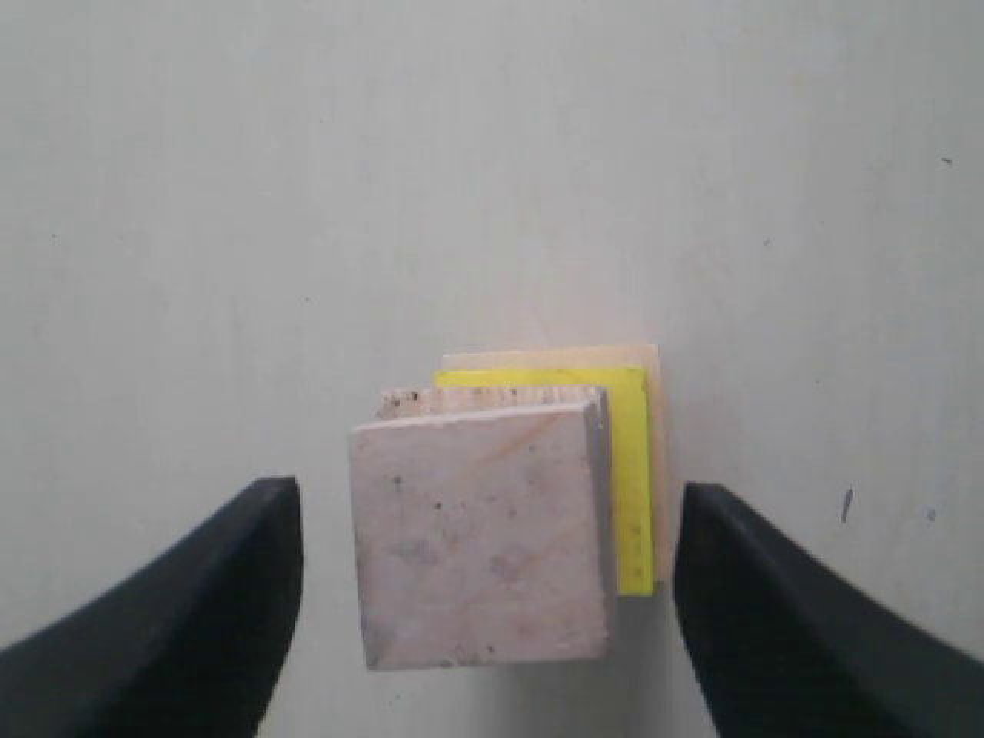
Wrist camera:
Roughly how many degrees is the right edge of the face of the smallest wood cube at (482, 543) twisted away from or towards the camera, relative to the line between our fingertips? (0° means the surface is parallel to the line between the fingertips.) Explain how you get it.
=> Normal (right, down, forward): [-0.16, -0.04, -0.99]
Line between the fingertips: [1.00, 0.00, 0.00]
Result: Towards by 9°.
